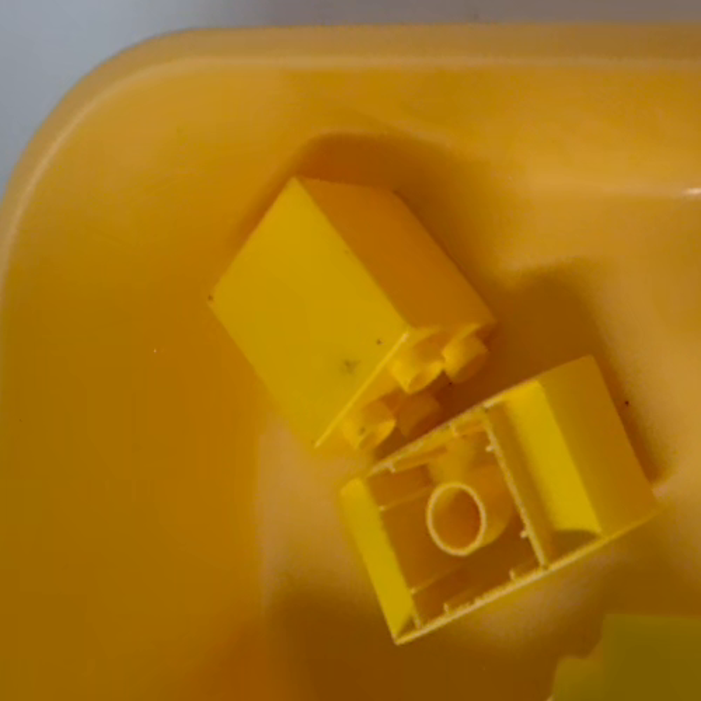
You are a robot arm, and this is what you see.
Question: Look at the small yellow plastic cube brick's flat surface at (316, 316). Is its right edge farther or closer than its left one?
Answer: closer

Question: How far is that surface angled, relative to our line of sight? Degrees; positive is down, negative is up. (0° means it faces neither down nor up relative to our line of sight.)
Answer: 4

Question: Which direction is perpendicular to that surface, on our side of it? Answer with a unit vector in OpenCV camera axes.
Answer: (-0.62, 0.09, -0.78)

